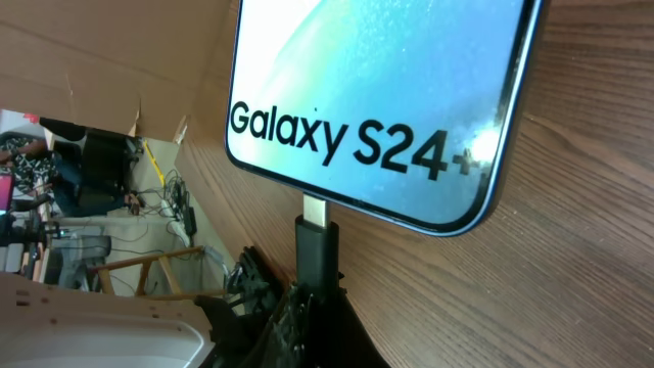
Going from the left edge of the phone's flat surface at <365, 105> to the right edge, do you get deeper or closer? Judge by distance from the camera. Closer.
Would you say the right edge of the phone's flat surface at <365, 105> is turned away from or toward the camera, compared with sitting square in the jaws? Toward.
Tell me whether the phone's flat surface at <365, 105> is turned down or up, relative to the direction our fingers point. Up.
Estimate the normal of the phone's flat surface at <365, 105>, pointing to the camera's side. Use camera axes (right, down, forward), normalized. x=-0.54, y=0.01, z=-0.84
